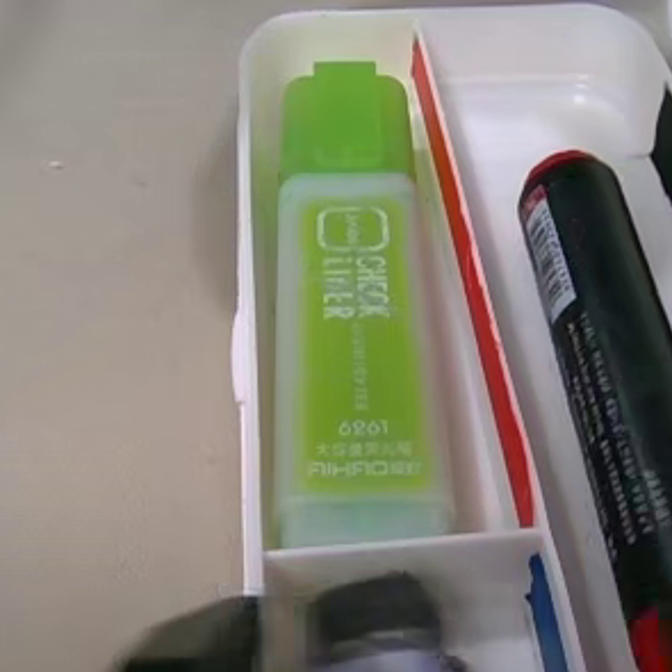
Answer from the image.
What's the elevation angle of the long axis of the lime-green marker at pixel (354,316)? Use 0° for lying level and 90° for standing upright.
0°

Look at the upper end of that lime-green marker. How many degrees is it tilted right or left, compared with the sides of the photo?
Left by 1°

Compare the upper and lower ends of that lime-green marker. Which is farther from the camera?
Upper

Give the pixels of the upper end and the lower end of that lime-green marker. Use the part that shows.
(348,63) and (359,542)

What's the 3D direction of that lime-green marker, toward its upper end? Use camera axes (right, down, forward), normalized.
x=0.00, y=-0.73, z=0.68

